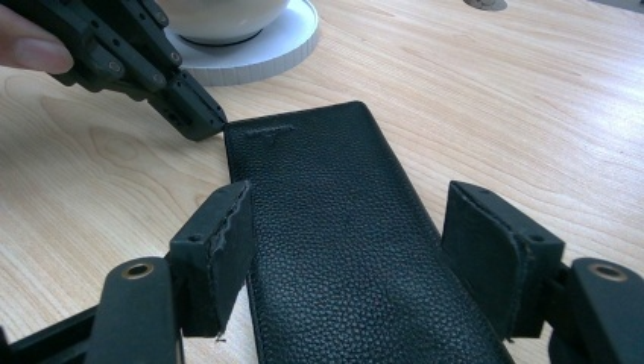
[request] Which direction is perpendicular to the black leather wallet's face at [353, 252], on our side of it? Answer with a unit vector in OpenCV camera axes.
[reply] x=0.00, y=-0.62, z=-0.78
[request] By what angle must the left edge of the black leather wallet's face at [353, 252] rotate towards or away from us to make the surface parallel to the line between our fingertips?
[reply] 0°
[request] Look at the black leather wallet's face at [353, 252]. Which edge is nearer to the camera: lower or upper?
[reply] Lower
